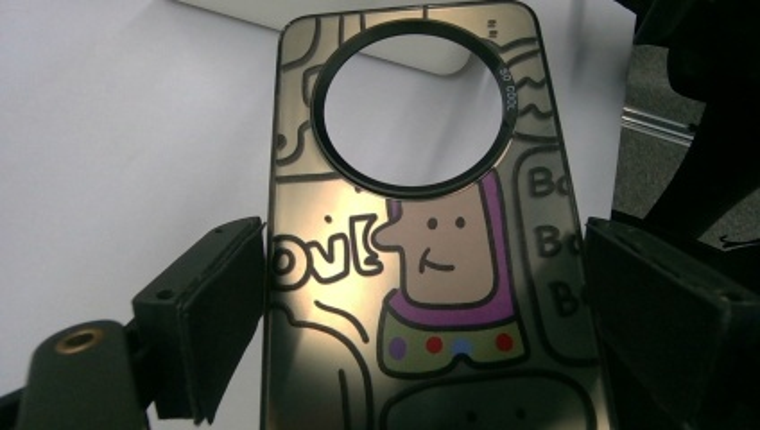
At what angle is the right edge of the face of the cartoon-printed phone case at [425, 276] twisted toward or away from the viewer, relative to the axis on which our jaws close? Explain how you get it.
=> Normal (right, down, forward): [-0.06, -0.32, -0.94]
Line between the fingertips: [1.00, 0.00, 0.00]
Result: Toward by 3 degrees.
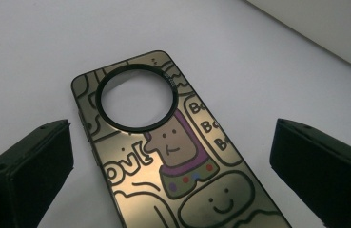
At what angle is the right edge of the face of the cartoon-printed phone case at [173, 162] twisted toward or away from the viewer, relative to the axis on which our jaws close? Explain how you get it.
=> Normal (right, down, forward): [0.12, -0.49, -0.86]
Line between the fingertips: [0.99, 0.00, 0.12]
Result: Away by 1 degree.
